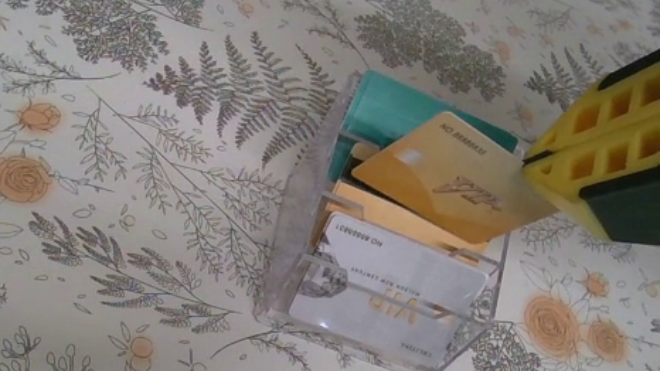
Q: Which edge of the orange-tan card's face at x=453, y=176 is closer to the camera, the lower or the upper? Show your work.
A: Normal (right, down, forward): [-0.23, 0.71, -0.66]
Result: The upper edge.
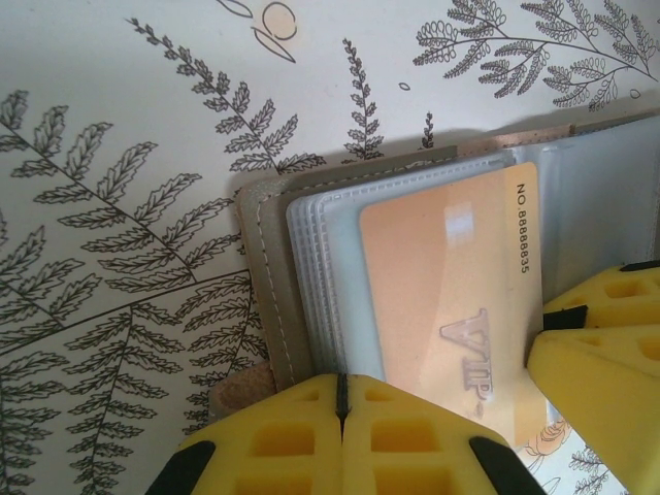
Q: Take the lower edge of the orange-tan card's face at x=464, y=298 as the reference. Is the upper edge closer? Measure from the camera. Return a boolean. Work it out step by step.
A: Normal (right, down, forward): [0.43, 0.17, -0.89]
Result: True
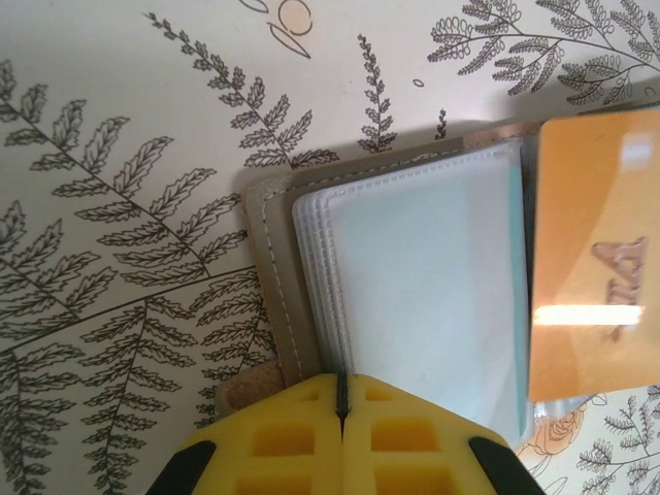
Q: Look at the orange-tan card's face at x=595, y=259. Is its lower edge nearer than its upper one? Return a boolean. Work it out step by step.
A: Normal (right, down, forward): [0.08, 0.27, -0.96]
Result: False
